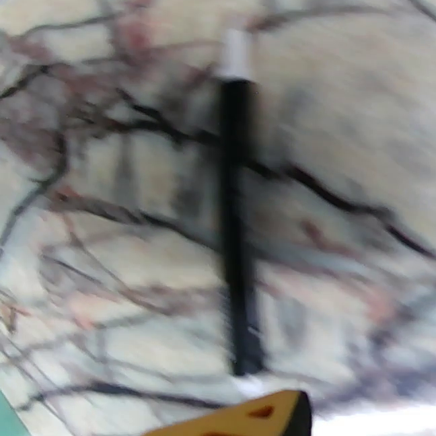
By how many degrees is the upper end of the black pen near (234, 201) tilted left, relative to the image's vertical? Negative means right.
2
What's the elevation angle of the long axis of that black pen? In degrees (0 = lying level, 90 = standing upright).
2 degrees
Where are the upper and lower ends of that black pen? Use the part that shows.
(238, 26) and (248, 375)
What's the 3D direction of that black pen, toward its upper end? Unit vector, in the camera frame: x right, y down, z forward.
[-0.03, -1.00, -0.02]
